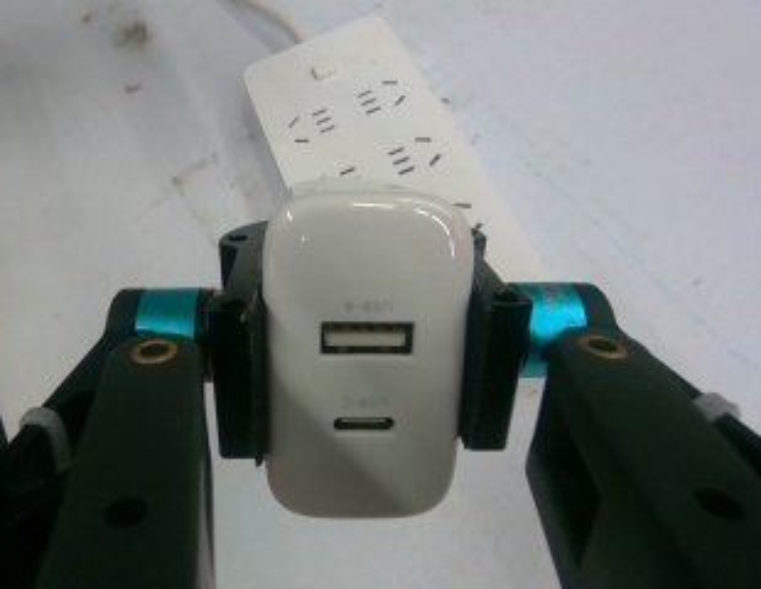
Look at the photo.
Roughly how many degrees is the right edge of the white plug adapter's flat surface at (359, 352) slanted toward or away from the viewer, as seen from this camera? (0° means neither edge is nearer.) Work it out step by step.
Normal (right, down, forward): x=0.10, y=0.25, z=-0.96
Result: away by 4 degrees

